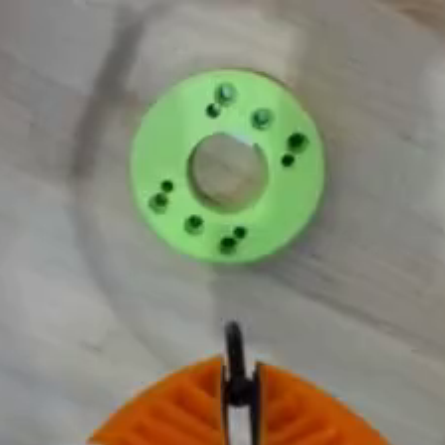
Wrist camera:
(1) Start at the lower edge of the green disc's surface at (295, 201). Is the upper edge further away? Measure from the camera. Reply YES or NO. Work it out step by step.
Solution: Normal (right, down, forward): x=-0.02, y=0.26, z=-0.97
Result: NO
